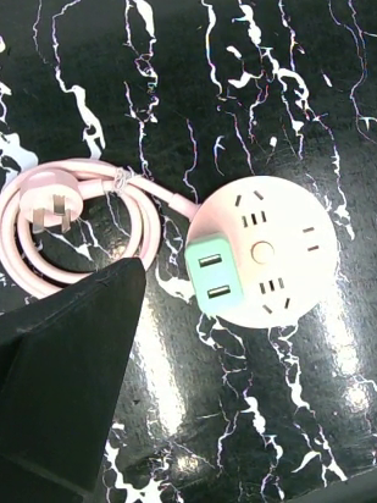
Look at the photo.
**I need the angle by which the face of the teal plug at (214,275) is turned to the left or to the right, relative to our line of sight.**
2 deg left.

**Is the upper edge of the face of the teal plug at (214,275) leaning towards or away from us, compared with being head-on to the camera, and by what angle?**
9 deg towards.

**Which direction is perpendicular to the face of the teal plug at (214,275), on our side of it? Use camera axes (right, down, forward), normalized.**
x=-0.08, y=0.10, z=-0.99

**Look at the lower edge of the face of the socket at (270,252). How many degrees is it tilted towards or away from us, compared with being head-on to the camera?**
6 deg away.

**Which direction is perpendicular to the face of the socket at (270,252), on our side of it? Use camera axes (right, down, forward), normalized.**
x=-0.05, y=0.10, z=-0.99

